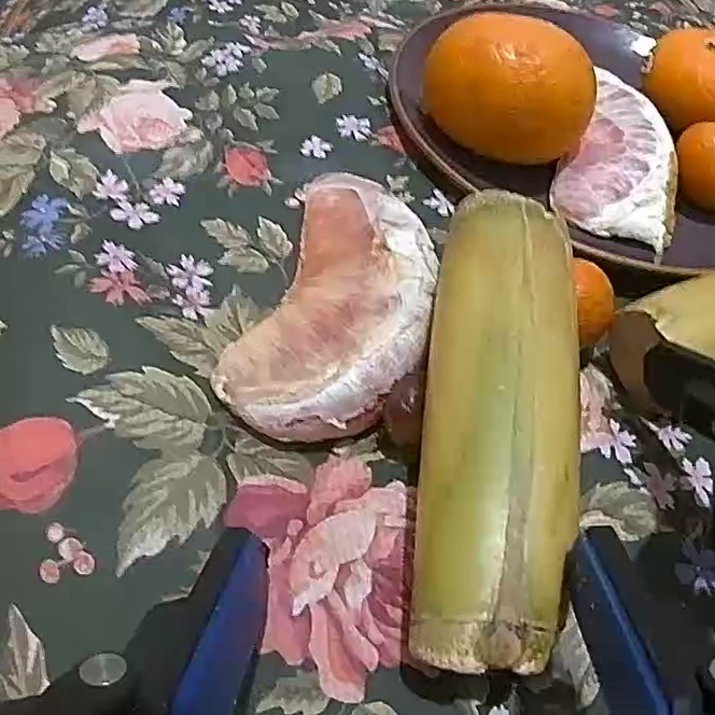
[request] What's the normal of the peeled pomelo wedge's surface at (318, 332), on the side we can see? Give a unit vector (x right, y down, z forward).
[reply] (-0.09, -0.69, -0.72)
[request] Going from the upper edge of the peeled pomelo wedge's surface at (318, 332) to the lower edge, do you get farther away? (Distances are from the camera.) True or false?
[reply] false
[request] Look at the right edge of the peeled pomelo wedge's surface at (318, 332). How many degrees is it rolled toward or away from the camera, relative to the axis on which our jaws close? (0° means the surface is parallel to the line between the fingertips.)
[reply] toward by 2°
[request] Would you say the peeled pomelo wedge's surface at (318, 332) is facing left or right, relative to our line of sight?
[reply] left
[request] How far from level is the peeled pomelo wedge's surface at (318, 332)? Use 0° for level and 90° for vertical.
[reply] 13°
